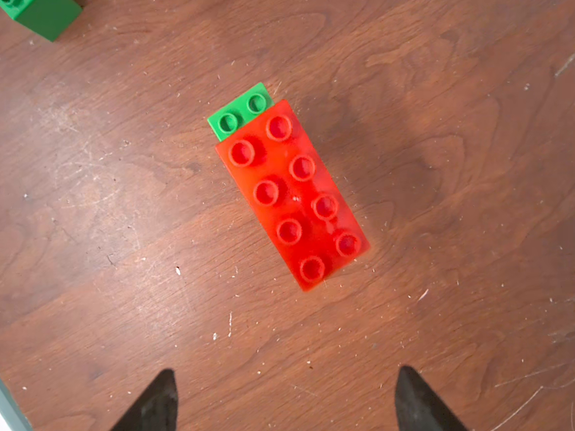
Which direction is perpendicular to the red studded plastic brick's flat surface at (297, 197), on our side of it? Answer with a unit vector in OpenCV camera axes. x=0.04, y=0.13, z=-0.99
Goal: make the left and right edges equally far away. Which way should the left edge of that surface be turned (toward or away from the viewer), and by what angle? Turn it away from the viewer by 4 degrees
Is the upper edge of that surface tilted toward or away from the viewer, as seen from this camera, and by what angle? Toward by 5 degrees
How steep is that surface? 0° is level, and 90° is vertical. 3 degrees
